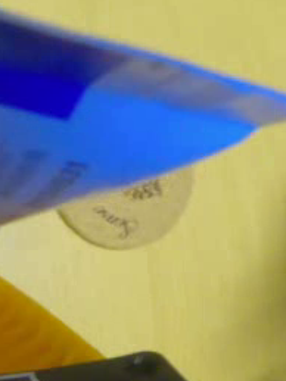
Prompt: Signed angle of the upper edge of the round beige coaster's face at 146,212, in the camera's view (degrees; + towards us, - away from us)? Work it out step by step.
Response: Normal (right, down, forward): (0.62, -0.13, -0.77)
Result: -6

